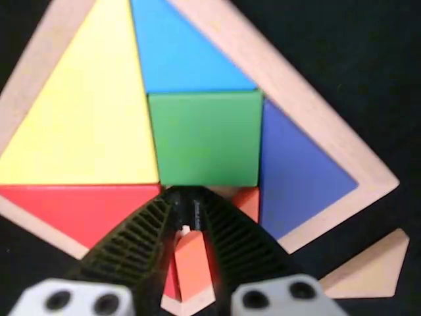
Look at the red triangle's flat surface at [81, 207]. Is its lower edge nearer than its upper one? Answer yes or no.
no
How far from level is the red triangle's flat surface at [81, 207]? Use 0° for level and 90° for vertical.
2 deg
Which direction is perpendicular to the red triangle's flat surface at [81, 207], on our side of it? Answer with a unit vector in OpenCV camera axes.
x=-0.05, y=0.52, z=-0.85
